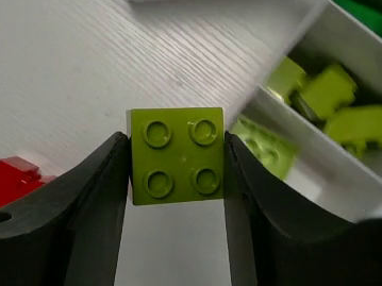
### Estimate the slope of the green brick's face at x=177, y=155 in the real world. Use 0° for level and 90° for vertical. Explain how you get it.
Normal (right, down, forward): x=0.17, y=0.05, z=-0.98
Up: x=0.00, y=0.04, z=-1.00
Result: 10 degrees.

